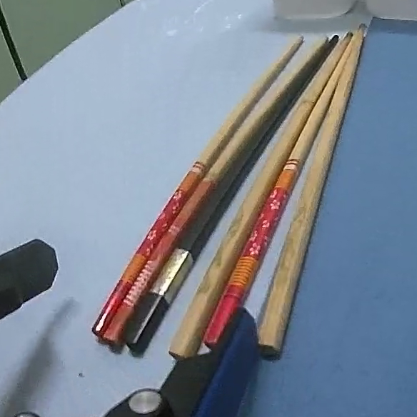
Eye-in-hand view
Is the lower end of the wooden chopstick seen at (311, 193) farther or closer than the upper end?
closer
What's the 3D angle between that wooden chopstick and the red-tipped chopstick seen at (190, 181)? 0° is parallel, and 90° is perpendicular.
4°
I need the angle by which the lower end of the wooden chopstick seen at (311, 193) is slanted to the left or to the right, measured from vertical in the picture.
to the left by 17°
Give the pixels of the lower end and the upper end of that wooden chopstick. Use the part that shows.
(263, 356) and (364, 32)
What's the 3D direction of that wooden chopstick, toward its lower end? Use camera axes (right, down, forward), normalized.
(-0.36, 0.70, -0.62)
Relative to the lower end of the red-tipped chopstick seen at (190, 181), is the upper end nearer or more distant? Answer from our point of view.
more distant
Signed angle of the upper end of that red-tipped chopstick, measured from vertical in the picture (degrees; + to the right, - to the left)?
35
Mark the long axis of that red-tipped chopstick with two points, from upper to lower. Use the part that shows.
(301, 37) and (95, 335)
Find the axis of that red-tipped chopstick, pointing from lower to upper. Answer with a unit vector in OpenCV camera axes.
(0.42, -0.68, 0.60)
